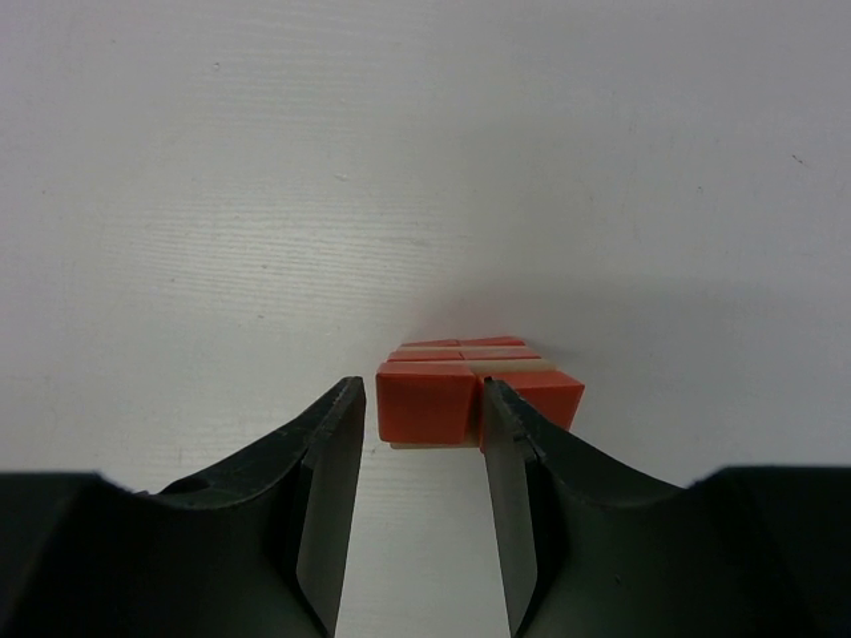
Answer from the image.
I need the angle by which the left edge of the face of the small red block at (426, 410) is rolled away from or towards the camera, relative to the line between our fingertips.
0°
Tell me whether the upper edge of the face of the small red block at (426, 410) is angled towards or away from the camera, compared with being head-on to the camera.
towards
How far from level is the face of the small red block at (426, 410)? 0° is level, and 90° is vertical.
27°
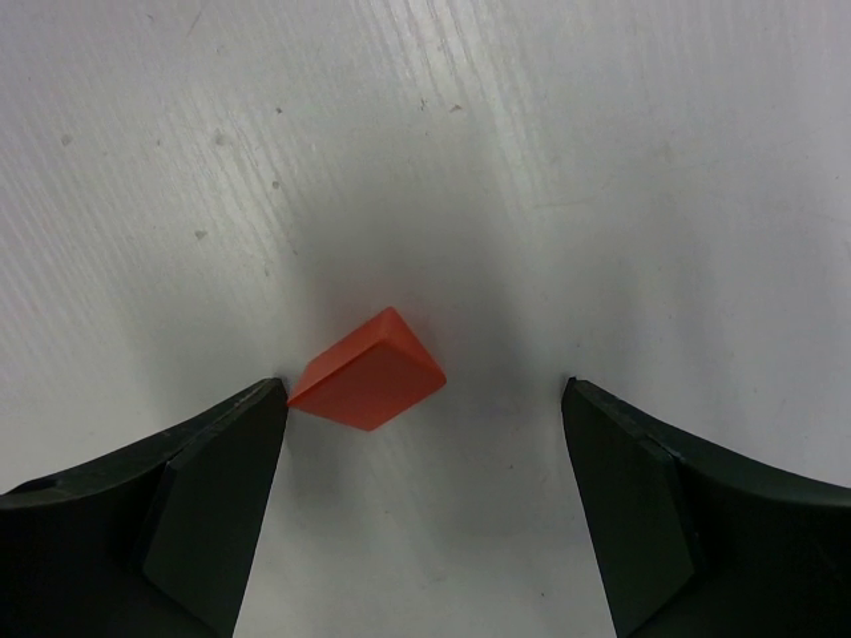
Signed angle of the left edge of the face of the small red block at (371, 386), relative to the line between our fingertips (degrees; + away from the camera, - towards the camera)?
-9
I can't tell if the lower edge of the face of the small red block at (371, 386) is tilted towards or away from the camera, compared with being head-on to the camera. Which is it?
away
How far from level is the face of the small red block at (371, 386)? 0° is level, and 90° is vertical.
24°
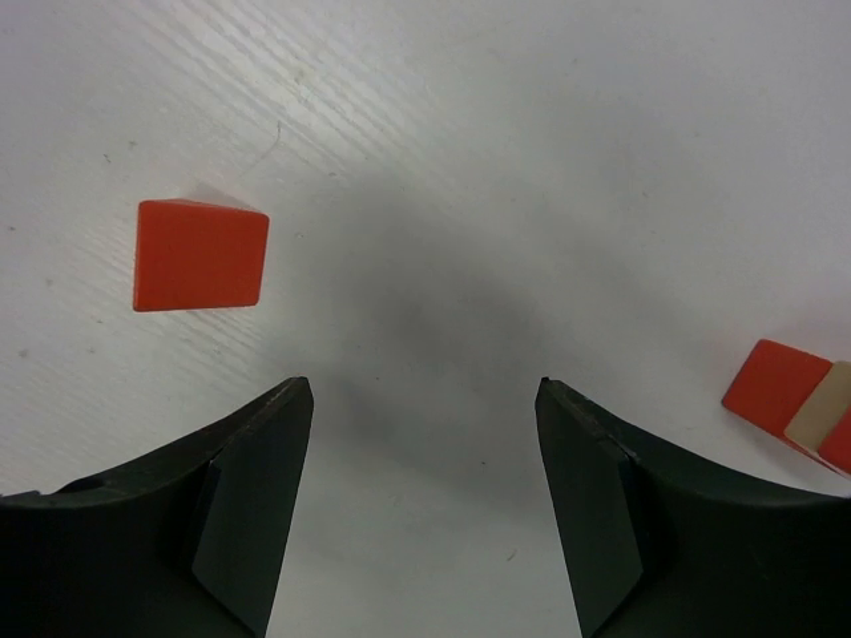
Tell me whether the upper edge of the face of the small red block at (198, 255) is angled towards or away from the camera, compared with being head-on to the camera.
towards
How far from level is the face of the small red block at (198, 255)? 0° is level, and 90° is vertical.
36°
